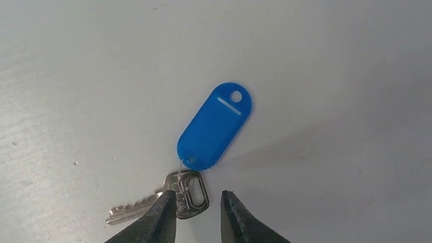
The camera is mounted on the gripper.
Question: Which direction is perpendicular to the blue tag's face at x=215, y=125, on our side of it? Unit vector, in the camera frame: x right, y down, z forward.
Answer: (0.11, -0.09, -0.99)

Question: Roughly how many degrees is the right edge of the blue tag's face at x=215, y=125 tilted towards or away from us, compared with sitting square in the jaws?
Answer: 3 degrees away

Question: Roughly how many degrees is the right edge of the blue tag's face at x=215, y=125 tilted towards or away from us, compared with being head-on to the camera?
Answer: 6 degrees away

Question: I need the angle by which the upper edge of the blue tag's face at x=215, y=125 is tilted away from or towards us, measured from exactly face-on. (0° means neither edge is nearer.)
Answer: 5 degrees away

